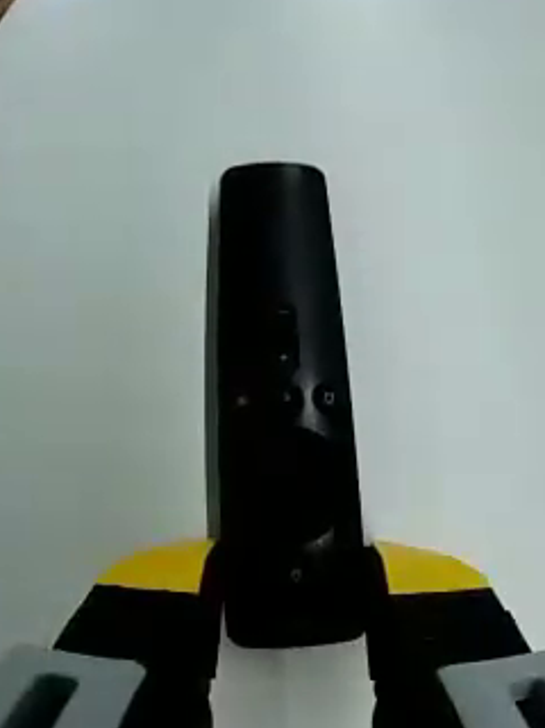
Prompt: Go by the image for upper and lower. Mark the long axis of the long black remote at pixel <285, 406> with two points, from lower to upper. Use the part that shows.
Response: <300, 646> and <272, 165>

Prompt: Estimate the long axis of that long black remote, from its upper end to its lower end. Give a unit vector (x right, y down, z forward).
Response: x=0.05, y=0.95, z=-0.31

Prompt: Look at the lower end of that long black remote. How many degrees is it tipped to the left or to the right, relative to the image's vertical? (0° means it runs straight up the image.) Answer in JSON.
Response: {"direction": "right", "degrees": 3}

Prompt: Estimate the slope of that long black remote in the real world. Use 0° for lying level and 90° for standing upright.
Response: 1°.

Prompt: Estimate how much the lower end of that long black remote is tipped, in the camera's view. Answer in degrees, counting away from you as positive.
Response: -17

